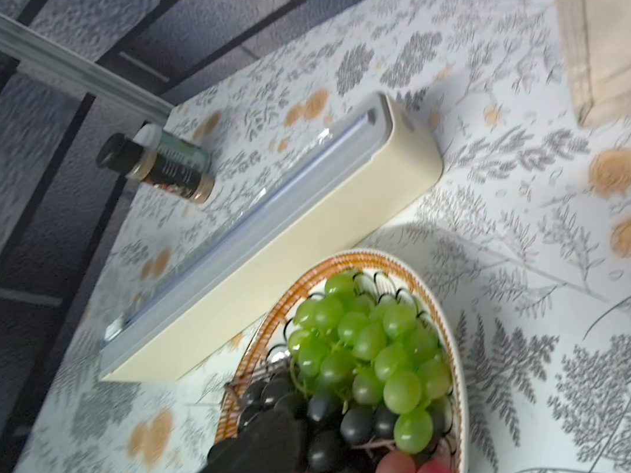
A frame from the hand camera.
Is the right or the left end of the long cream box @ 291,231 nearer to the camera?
the right end
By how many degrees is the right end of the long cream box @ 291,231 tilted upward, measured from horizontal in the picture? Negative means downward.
40
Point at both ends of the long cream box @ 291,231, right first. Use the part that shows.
423,121 and 108,383
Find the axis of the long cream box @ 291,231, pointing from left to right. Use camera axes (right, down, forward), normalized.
(0.62, -0.50, -0.60)
